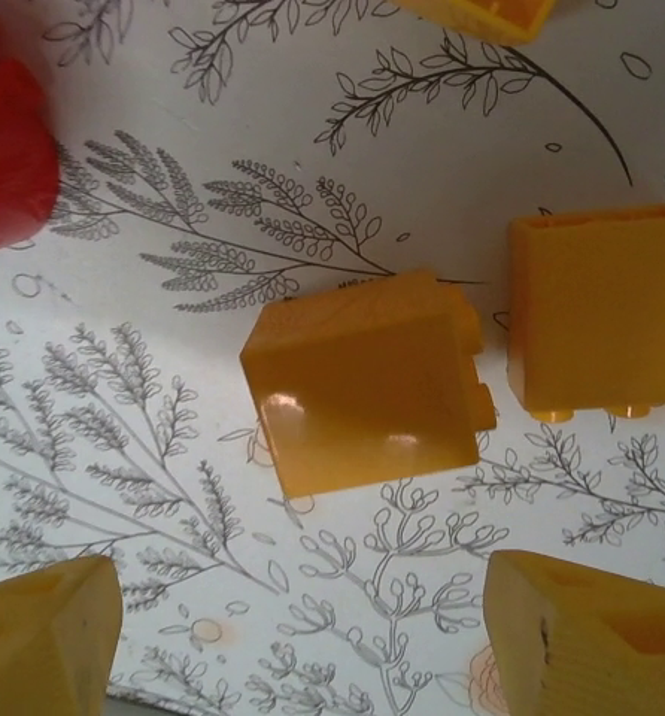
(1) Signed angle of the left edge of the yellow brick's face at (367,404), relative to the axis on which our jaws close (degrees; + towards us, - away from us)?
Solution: -5
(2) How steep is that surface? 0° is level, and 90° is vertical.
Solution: 2°
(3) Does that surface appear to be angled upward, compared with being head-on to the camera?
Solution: No
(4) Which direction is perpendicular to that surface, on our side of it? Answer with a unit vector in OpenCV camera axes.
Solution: (-0.01, 0.33, -0.95)
